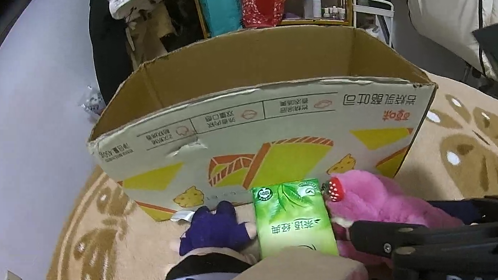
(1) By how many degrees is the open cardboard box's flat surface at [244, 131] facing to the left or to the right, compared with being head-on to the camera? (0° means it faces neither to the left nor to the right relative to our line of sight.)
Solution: to the right by 6 deg
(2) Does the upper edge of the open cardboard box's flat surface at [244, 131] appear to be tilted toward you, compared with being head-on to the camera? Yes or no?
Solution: yes
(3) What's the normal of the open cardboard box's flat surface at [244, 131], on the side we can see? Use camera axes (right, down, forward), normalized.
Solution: [0.09, 0.67, -0.74]
